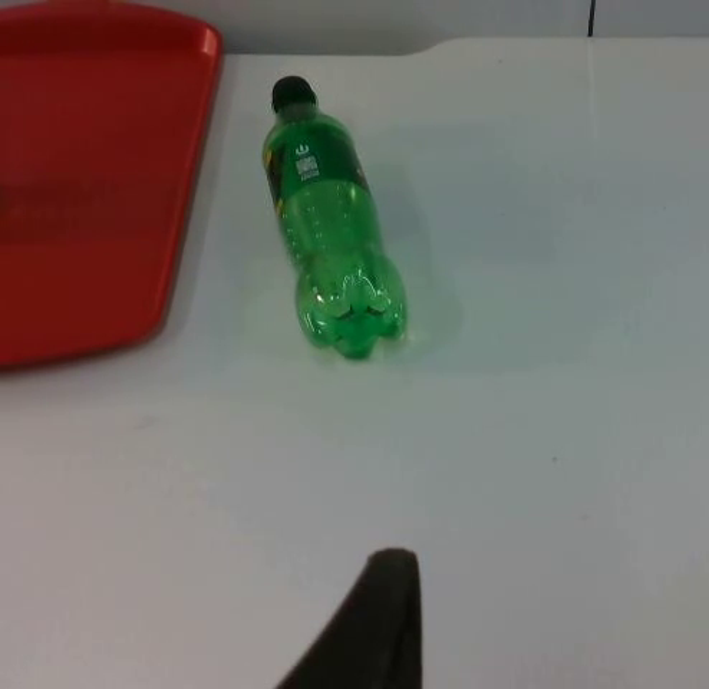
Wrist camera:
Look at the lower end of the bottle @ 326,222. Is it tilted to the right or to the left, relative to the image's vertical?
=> To the right
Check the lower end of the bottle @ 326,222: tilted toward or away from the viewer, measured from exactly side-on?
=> Toward the viewer
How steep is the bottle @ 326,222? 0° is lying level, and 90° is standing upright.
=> 8 degrees
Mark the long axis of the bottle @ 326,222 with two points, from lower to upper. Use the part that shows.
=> 359,358 and 290,76
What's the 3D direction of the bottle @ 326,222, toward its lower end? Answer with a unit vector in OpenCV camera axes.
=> x=0.19, y=0.81, z=-0.55
